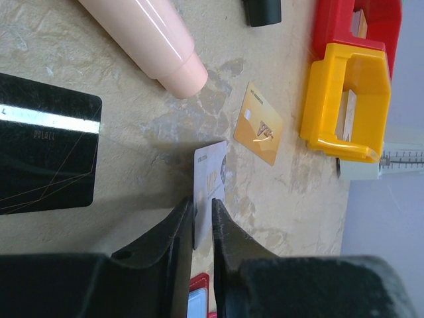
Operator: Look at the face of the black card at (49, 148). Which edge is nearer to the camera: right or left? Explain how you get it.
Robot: Normal (right, down, forward): x=0.77, y=0.11, z=-0.63
Result: left
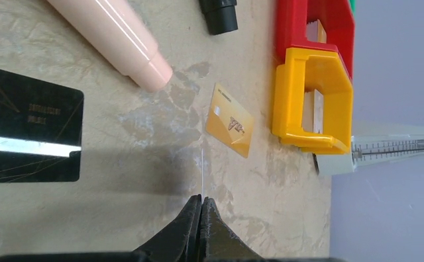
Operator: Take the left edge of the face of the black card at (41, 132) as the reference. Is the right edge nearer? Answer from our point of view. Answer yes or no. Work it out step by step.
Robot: Normal (right, down, forward): x=0.80, y=-0.06, z=-0.60
Result: no
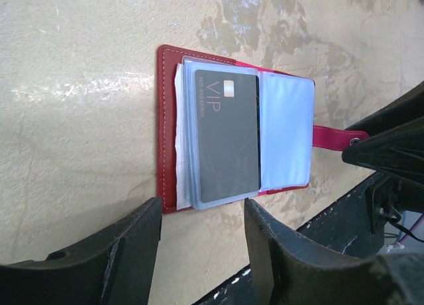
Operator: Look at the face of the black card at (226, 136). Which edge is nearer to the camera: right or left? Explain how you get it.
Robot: Normal (right, down, forward): x=0.56, y=0.05, z=-0.83
Result: left
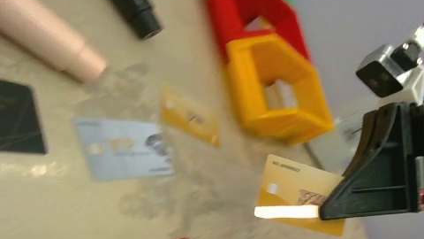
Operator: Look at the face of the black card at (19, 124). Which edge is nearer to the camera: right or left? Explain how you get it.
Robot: Normal (right, down, forward): x=0.72, y=-0.44, z=-0.53
Result: left
